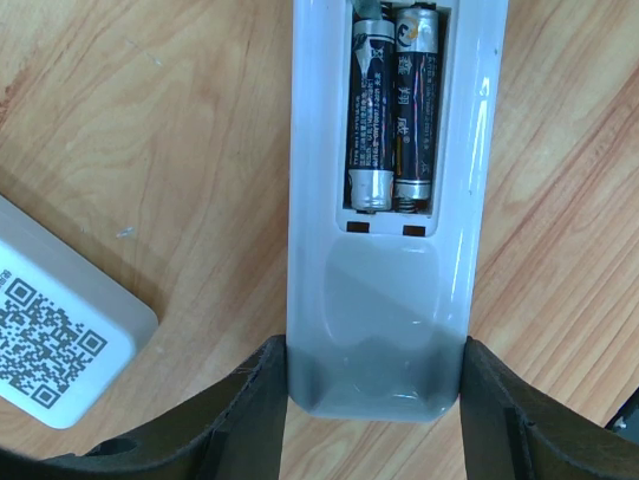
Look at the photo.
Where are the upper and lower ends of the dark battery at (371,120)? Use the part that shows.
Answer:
(373,20) and (370,210)
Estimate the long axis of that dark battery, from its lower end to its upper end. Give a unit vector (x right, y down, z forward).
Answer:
(0.00, -0.99, -0.15)
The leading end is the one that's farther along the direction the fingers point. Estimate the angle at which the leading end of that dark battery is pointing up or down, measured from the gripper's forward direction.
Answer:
53° up
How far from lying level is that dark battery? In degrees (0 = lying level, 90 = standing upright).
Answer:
3°
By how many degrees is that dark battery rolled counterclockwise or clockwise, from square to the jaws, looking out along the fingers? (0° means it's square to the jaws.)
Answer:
0°
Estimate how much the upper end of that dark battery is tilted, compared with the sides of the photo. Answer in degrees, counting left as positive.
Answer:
-1
